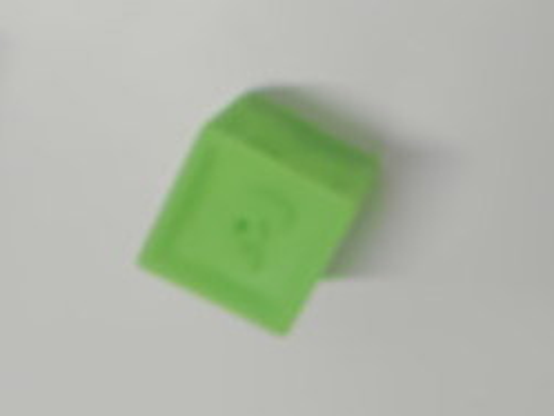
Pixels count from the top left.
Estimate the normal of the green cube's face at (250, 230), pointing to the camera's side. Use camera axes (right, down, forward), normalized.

x=-0.24, y=0.26, z=-0.94

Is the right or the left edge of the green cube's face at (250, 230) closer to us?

The right edge.

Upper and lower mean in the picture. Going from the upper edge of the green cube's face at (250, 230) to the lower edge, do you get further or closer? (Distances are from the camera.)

Further.

